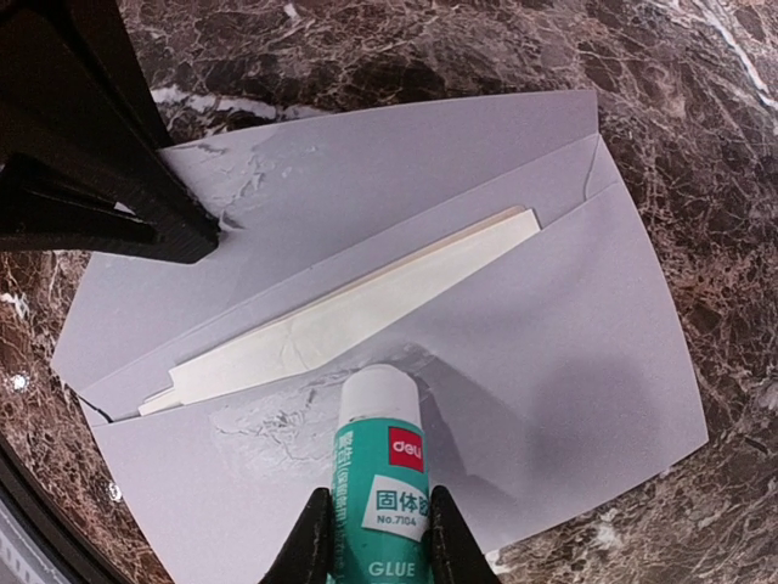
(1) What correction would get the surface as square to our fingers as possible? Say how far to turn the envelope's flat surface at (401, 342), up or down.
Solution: Turn it 22 deg down.
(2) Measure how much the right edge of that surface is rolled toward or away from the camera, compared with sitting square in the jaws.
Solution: 8 deg toward.
